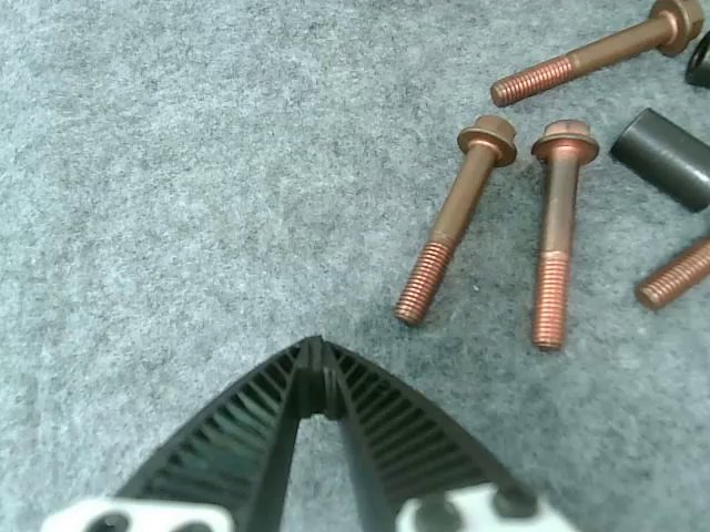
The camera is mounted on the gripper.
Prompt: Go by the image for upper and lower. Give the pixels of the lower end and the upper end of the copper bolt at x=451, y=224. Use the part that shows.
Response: x=405, y=322 and x=501, y=118

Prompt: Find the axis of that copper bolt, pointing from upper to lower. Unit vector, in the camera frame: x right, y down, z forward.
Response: [-0.44, 0.86, -0.24]

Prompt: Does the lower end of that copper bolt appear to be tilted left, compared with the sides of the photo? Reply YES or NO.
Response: YES

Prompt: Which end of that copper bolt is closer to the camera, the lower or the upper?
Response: lower

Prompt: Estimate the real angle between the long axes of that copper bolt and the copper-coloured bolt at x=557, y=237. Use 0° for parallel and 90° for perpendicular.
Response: 15°

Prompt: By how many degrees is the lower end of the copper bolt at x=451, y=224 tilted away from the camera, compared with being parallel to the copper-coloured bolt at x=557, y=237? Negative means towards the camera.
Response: -2

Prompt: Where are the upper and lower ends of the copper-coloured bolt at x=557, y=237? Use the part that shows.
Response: x=569, y=120 and x=546, y=350

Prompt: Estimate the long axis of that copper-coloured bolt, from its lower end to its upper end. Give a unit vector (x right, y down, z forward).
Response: [0.19, -0.95, 0.24]

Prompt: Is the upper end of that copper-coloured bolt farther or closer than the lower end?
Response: farther

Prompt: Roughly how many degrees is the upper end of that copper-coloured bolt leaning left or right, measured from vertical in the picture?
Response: 6° right

